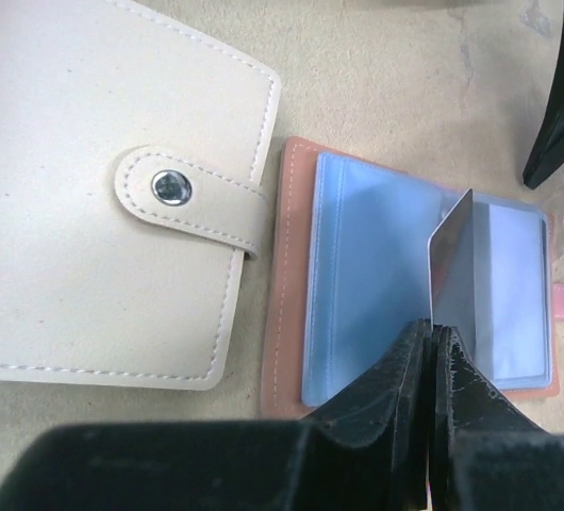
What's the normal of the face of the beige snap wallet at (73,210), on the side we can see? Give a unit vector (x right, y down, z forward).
x=0.30, y=-0.17, z=-0.94
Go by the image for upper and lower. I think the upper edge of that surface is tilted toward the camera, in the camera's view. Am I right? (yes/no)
No
